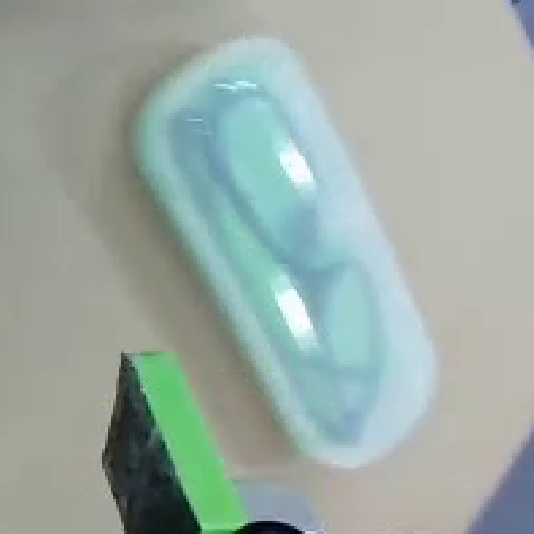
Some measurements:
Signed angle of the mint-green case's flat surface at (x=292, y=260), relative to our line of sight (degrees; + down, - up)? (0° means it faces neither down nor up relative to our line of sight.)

9

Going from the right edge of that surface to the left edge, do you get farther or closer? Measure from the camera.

Closer

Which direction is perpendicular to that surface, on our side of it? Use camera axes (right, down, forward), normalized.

x=0.69, y=0.12, z=-0.72

